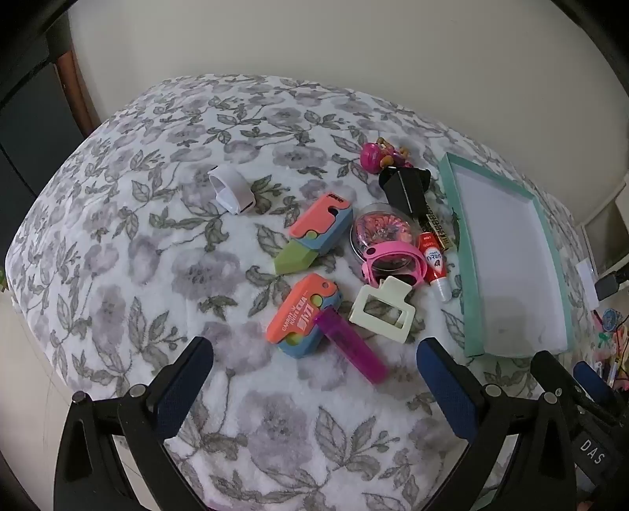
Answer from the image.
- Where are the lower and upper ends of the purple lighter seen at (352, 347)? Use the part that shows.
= (383, 381) and (322, 312)
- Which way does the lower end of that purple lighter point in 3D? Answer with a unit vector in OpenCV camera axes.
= [0.64, 0.77, -0.03]
